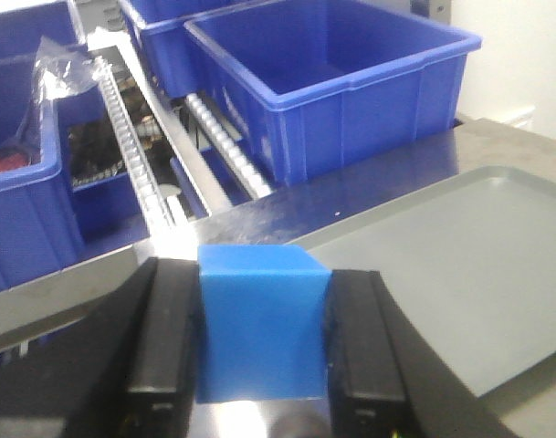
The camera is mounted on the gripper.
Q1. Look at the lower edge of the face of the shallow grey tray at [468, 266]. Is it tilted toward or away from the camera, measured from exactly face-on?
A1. toward the camera

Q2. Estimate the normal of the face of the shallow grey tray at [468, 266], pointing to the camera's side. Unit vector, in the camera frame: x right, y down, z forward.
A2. (-0.13, -0.81, -0.57)

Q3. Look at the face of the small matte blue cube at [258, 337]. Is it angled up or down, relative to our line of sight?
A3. down

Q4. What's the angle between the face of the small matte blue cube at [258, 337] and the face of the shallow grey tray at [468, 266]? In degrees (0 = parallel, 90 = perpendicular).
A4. 69°

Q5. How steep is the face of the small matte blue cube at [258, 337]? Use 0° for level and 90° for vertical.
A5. 70°

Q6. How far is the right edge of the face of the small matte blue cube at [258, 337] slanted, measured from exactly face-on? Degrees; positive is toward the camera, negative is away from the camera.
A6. -8

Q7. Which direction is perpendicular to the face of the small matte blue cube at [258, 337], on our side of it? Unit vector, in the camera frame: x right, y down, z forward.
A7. (0.16, 0.22, -0.96)

